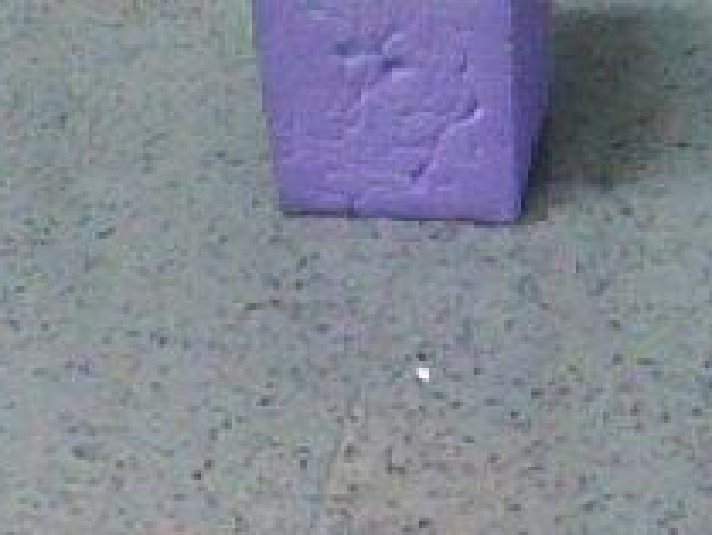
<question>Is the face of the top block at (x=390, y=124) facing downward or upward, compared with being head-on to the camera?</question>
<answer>down</answer>
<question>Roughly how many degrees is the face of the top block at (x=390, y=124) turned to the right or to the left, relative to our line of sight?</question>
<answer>16° left</answer>
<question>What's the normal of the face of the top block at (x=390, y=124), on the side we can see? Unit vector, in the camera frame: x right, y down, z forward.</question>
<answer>x=-0.24, y=0.58, z=-0.78</answer>
